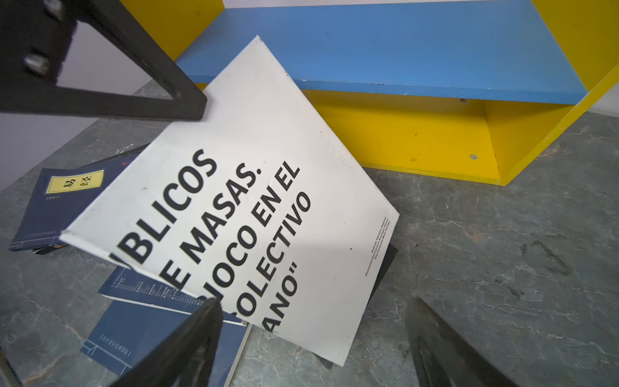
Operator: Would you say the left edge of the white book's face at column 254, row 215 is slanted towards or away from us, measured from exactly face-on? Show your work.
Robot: Normal (right, down, forward): x=0.59, y=-0.02, z=-0.81
Result: towards us
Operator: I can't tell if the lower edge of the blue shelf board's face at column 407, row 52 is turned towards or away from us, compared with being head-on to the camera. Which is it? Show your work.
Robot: Normal (right, down, forward): x=-0.12, y=-0.52, z=-0.85
Result: towards us
